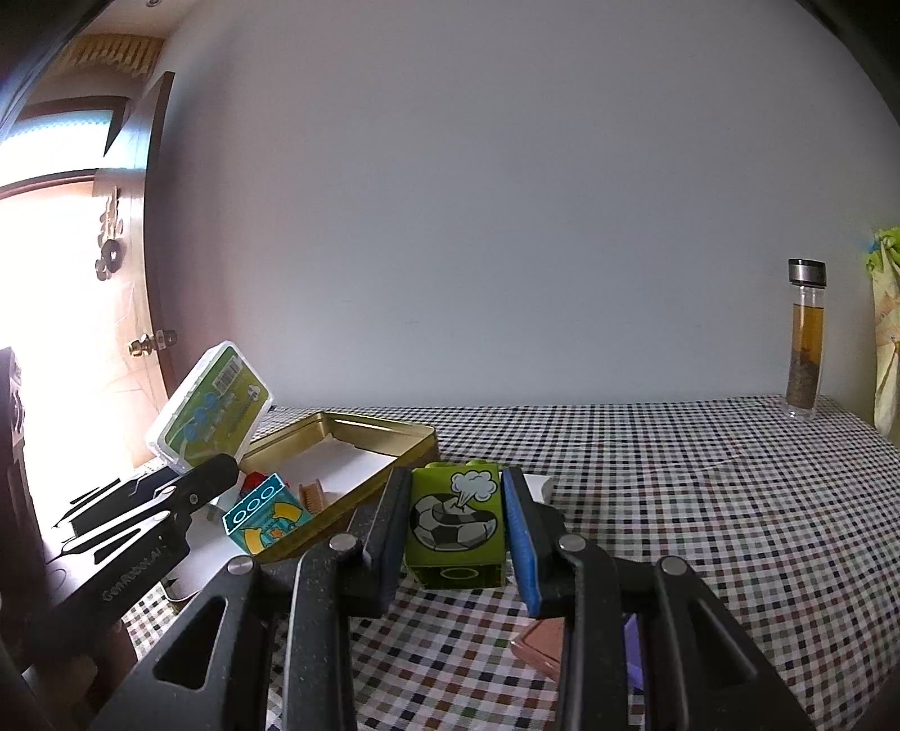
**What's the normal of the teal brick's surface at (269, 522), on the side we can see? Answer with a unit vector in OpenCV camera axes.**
x=0.67, y=0.04, z=-0.74

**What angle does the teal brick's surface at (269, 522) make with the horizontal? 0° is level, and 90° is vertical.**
87°

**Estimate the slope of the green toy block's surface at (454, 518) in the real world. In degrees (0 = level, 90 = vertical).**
27°

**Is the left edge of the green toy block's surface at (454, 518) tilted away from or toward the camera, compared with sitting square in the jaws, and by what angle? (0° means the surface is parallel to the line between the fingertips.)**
away by 6°

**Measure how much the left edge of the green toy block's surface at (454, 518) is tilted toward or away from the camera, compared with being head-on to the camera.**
away by 6°

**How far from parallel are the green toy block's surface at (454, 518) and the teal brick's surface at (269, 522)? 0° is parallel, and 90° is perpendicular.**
68°

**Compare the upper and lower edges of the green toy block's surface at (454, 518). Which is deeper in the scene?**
upper

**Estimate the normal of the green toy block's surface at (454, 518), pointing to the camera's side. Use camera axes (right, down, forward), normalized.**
x=-0.10, y=-0.76, z=-0.64

